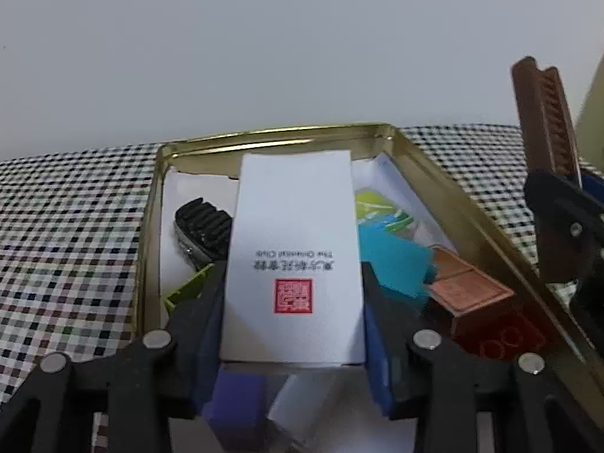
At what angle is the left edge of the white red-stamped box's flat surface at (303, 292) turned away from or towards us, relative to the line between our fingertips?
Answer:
2° away
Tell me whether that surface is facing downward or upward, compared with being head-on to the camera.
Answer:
up
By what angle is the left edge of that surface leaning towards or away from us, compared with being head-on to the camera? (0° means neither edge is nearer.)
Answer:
0°
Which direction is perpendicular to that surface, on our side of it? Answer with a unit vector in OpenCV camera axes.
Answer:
[0.00, -0.38, -0.92]
